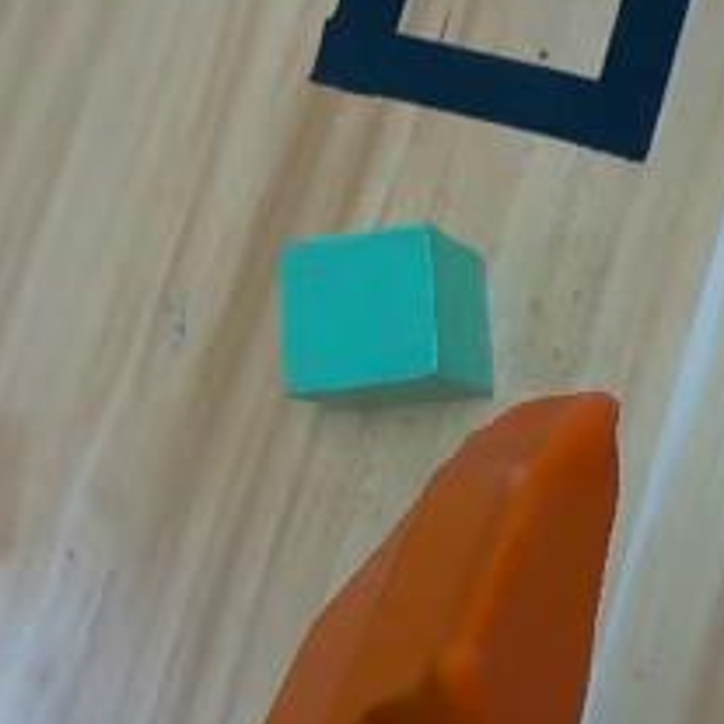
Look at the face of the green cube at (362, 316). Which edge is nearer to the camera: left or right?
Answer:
the right edge
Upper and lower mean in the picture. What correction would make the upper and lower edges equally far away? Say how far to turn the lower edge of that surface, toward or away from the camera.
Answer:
turn it away from the camera by 10°
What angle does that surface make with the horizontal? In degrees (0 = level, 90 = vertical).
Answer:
1°
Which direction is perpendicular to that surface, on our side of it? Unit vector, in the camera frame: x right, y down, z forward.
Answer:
x=-0.41, y=-0.13, z=-0.90
